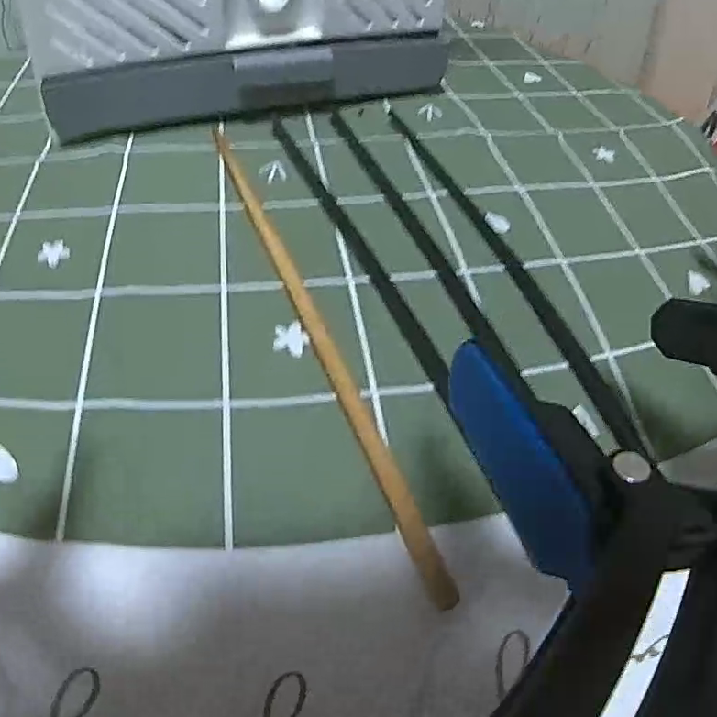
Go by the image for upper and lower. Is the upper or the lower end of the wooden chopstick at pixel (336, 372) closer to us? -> Lower
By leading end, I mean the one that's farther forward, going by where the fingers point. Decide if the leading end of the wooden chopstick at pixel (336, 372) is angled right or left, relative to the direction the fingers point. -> Left
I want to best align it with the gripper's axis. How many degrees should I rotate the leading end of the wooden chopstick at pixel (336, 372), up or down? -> Turn it 23 deg down
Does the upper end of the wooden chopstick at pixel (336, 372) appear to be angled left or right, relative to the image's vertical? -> Left
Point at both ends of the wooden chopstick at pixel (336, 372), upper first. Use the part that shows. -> (214, 131) and (451, 609)
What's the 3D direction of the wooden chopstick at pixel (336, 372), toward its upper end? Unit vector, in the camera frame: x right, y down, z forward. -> x=-0.42, y=-0.78, z=0.46
